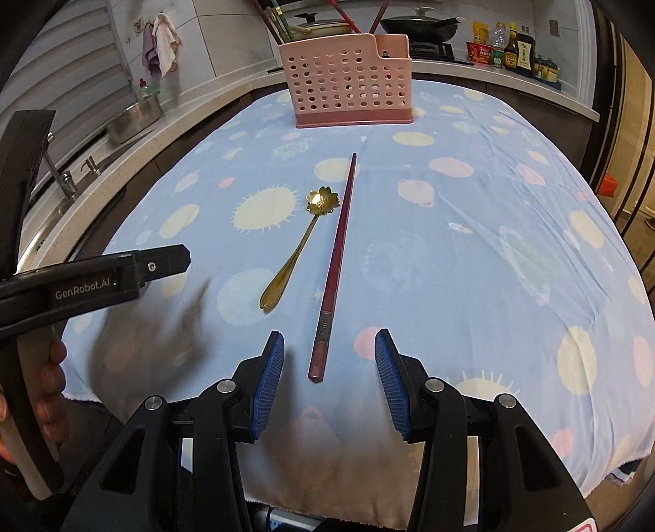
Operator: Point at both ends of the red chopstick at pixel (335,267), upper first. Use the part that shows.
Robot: (354,153) and (314,382)
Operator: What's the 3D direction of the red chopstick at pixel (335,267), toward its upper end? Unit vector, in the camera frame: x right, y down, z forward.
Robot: x=0.15, y=-0.77, z=0.62
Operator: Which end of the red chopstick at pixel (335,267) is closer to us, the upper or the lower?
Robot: lower
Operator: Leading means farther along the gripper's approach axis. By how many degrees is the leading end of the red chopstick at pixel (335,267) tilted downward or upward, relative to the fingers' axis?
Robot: 39° up
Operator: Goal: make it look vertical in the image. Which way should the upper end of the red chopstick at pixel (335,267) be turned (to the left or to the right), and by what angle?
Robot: turn it 10° left
